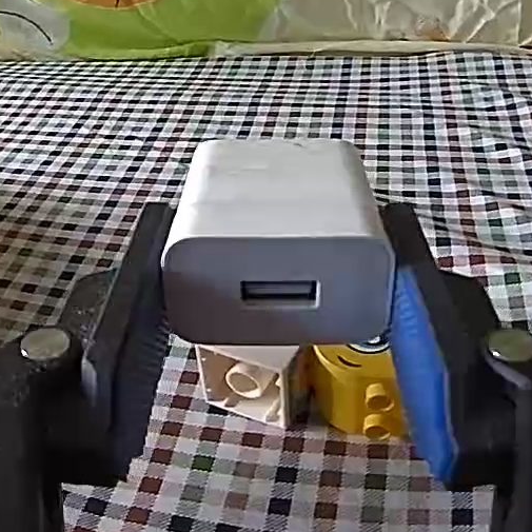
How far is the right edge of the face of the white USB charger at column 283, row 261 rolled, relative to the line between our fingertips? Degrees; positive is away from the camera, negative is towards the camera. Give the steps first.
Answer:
Normal (right, down, forward): x=-0.04, y=0.37, z=-0.93
Line between the fingertips: x=1.00, y=0.00, z=-0.01
Result: -2
